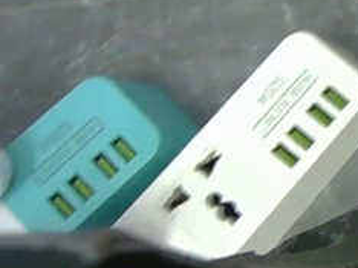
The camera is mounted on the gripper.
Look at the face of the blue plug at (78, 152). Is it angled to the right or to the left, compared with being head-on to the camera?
left
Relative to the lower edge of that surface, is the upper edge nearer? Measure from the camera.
no
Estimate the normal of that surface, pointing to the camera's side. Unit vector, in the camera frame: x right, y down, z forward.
(-0.48, -0.14, -0.87)
